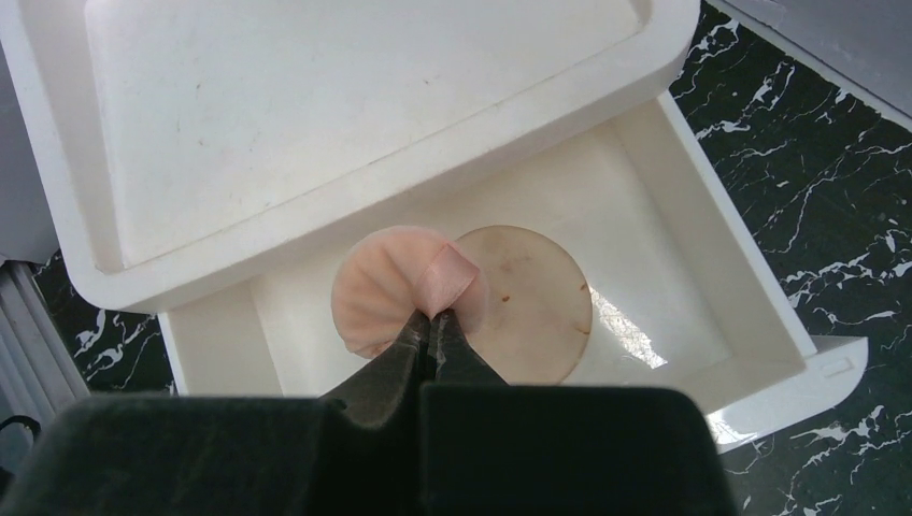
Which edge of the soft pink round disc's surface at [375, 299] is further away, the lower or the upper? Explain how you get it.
Normal (right, down, forward): [-0.18, 0.25, -0.95]
Result: Lower.
